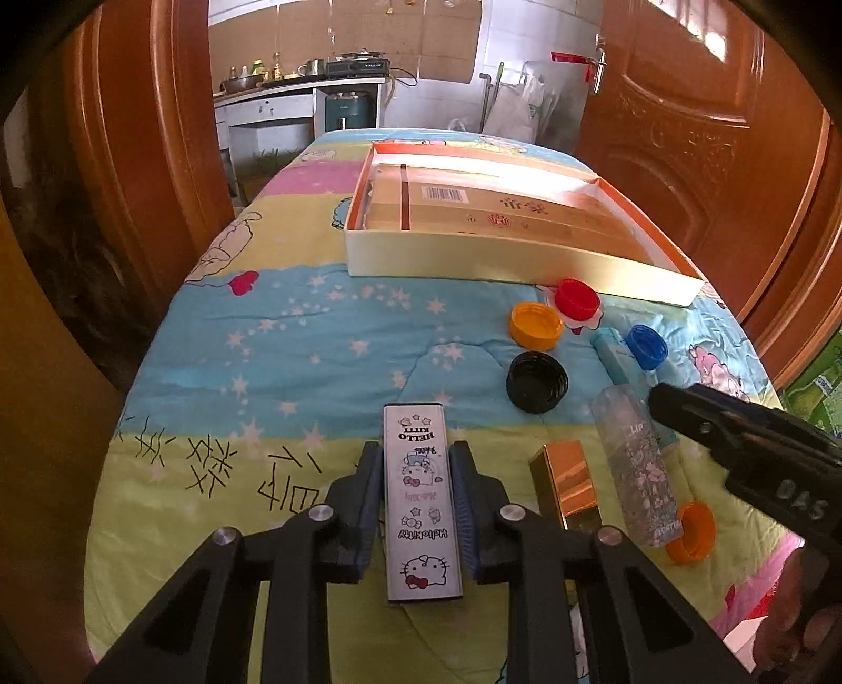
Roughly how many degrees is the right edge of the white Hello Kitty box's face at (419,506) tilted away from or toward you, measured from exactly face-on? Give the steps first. Normal (right, down, forward): [0.08, -0.65, -0.75]
Result: 4° away
